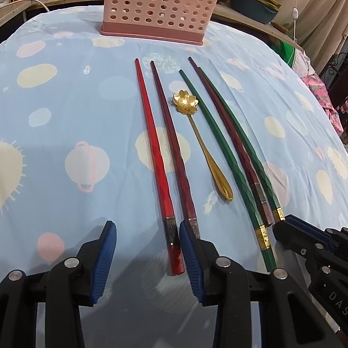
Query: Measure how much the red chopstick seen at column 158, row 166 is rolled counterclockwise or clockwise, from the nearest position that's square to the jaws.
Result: 11° counterclockwise
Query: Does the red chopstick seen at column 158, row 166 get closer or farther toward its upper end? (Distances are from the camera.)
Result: farther
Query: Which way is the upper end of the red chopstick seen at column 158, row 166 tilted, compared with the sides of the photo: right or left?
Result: left
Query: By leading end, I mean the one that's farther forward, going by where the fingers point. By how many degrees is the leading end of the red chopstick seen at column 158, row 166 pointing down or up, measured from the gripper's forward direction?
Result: 47° up
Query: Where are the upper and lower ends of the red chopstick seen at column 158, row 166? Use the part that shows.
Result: column 136, row 58 and column 178, row 274
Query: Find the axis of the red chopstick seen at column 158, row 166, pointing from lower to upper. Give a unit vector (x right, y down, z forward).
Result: x=-0.20, y=-0.88, z=0.43
